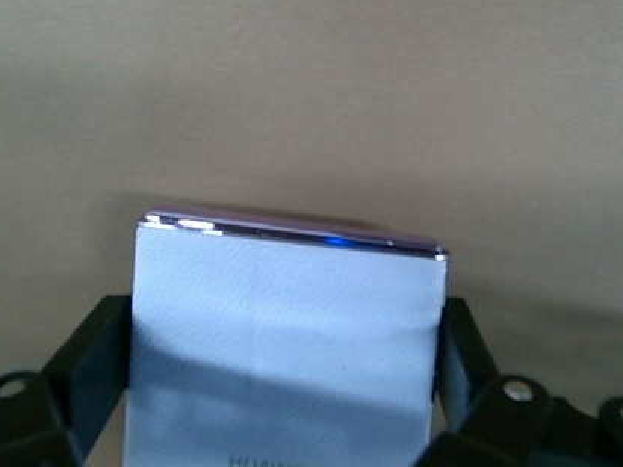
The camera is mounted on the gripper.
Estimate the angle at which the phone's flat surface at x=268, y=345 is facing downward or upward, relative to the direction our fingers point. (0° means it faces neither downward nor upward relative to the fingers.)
upward by 6 degrees

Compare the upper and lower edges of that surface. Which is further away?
the lower edge

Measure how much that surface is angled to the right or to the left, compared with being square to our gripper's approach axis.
to the left by 3 degrees

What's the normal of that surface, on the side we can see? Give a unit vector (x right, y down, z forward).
x=-0.06, y=0.22, z=-0.97

